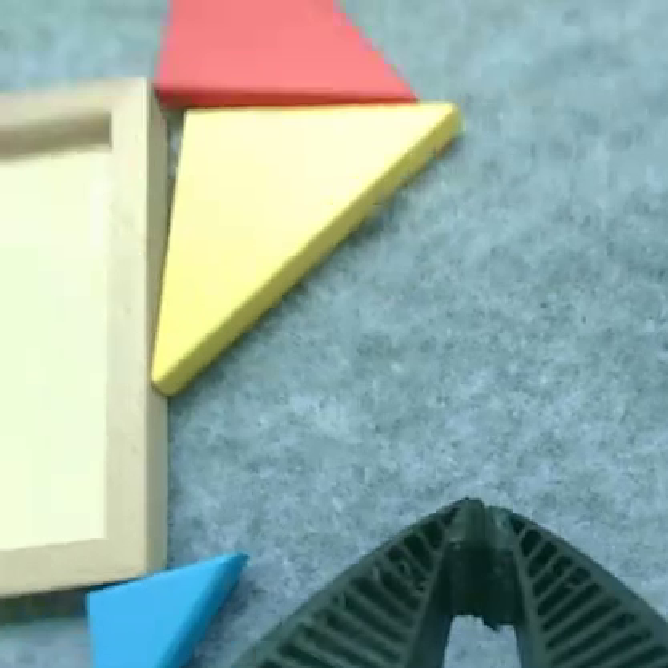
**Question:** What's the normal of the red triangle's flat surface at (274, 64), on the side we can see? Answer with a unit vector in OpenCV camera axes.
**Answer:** (-0.30, -0.30, -0.90)

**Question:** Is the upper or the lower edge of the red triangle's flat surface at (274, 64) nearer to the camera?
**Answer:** lower

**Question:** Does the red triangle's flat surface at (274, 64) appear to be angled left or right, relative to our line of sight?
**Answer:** left

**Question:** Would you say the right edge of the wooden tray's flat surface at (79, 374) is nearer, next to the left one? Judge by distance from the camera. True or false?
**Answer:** true

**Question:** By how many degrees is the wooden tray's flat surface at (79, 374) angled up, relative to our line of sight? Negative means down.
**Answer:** 16

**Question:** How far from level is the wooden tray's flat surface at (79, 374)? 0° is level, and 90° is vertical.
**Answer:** 1°

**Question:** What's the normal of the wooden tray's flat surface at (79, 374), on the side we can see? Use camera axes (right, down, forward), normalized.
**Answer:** (-0.32, -0.28, -0.90)

